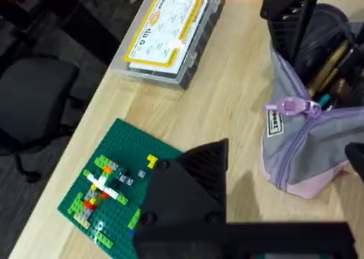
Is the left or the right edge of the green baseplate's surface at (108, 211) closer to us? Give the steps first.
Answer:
Normal (right, down, forward): x=-0.44, y=-0.39, z=-0.81
Result: Right.
